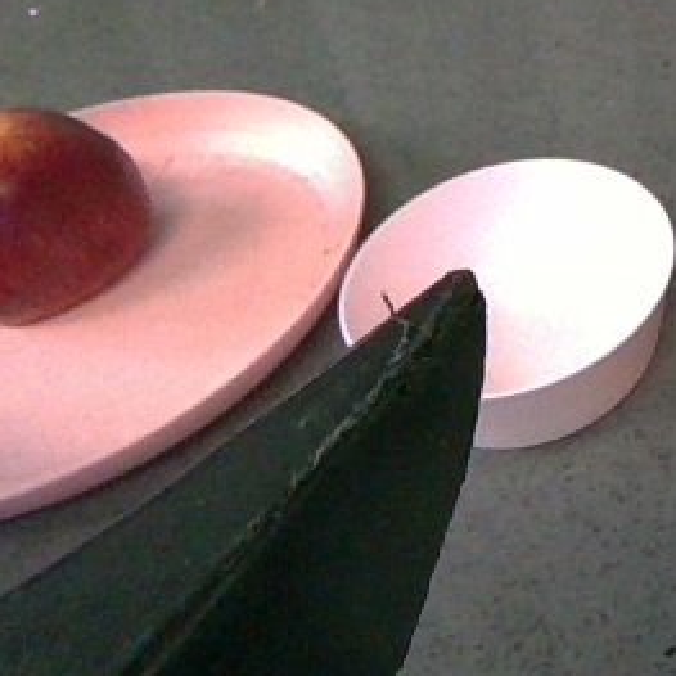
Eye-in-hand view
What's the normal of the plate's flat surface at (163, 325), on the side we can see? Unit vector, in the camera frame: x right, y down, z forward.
[-0.27, -0.69, -0.67]
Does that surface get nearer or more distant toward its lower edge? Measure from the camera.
nearer
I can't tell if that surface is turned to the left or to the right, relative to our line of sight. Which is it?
left
